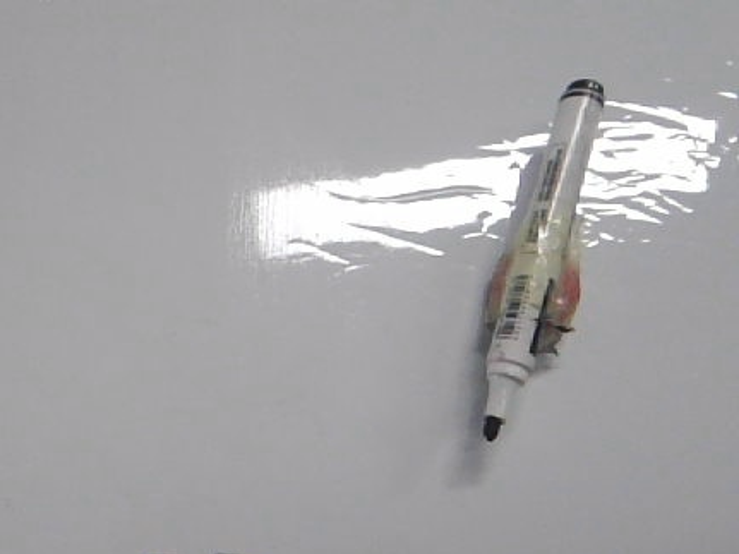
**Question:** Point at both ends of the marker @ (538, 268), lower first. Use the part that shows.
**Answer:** (494, 441) and (588, 79)

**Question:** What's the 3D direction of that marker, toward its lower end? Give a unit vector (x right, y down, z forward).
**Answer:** x=-0.26, y=0.87, z=-0.42

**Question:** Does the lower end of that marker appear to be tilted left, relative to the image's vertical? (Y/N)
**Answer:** Y

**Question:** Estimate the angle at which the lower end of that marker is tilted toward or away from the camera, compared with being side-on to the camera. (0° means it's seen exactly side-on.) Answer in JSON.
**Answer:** {"direction": "toward", "degrees": 29}

